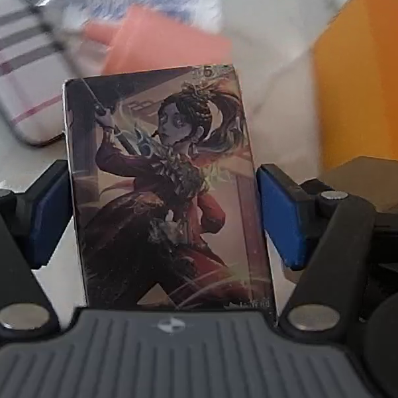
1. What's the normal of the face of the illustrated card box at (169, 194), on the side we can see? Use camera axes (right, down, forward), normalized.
x=0.13, y=-0.16, z=-0.98
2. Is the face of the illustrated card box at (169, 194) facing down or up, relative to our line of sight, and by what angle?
10 degrees up
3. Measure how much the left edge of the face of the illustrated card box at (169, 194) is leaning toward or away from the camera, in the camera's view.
4 degrees toward the camera
